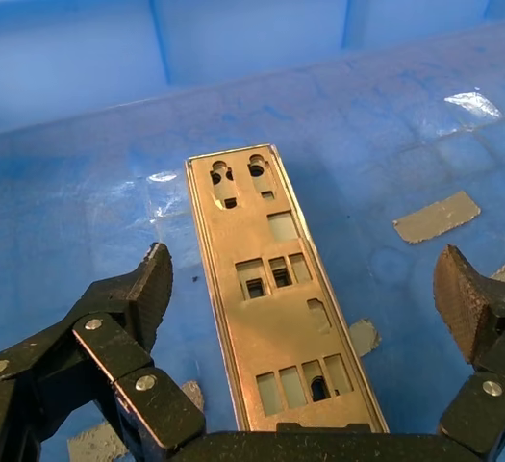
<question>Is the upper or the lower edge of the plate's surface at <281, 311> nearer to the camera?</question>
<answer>The lower edge.</answer>
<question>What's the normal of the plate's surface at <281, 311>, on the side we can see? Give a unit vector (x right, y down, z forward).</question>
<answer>x=-0.02, y=-0.57, z=-0.82</answer>
